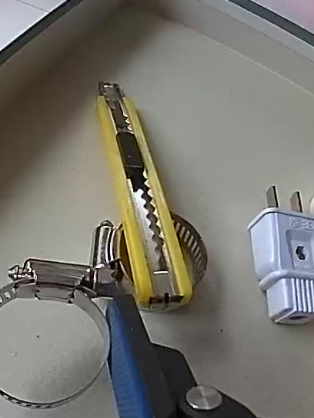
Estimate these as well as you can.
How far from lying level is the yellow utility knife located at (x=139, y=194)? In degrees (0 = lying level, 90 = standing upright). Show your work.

Ends: upper (x=106, y=81); lower (x=168, y=309)
Axis, lower to upper (right, down, forward): x=-0.22, y=-0.73, z=0.65
Up: x=0.30, y=-0.55, z=-0.78
Result: 10 degrees

